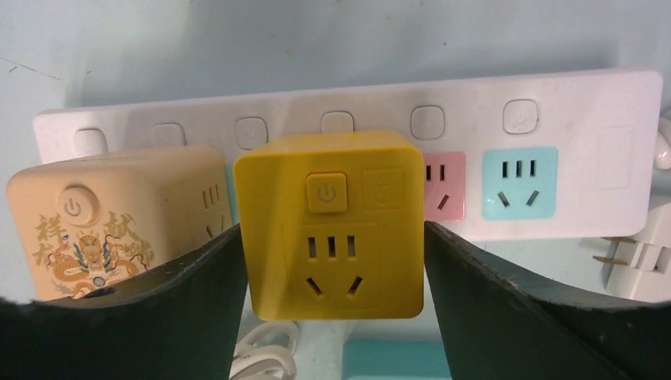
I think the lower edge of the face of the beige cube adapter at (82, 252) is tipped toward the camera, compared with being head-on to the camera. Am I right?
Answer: no
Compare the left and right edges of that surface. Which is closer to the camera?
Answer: right
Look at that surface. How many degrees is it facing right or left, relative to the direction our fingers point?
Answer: left by 5°
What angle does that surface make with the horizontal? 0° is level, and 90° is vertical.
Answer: 0°
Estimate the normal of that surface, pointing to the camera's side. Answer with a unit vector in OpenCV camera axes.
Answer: (-0.08, 0.20, -0.98)
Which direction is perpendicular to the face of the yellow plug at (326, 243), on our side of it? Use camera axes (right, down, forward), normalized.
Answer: (-0.07, 0.23, -0.97)
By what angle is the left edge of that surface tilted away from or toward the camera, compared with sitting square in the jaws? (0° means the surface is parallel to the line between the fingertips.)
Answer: away by 3°
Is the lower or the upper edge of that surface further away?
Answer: lower
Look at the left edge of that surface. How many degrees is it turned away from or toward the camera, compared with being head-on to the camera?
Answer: away by 6°
